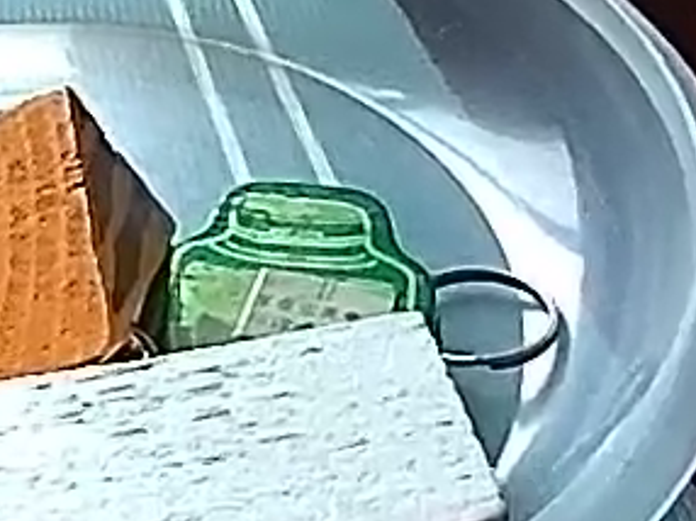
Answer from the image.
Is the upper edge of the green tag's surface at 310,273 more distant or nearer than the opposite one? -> More distant.
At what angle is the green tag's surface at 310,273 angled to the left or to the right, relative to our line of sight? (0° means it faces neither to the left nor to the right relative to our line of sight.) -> 5° to the right.
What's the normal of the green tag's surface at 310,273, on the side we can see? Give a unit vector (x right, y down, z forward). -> x=0.07, y=-0.77, z=-0.63
